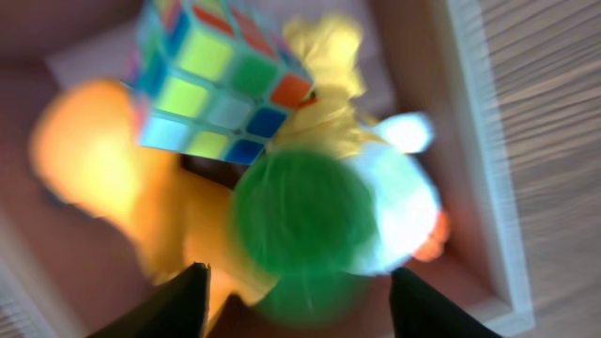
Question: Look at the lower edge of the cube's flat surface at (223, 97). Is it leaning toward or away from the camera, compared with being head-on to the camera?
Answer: away from the camera

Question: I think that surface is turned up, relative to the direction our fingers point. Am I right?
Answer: no

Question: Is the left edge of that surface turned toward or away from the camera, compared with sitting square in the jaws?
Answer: toward the camera

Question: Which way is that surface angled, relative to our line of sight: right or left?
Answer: right

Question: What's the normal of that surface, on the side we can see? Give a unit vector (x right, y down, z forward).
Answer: [0.41, 0.71, -0.58]

